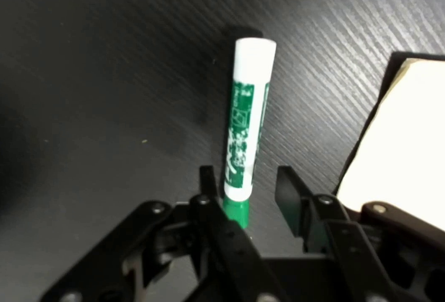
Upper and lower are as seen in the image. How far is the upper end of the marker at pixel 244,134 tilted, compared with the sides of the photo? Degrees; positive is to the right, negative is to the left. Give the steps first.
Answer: Ends: upper 257,37; lower 231,226
Result: 8
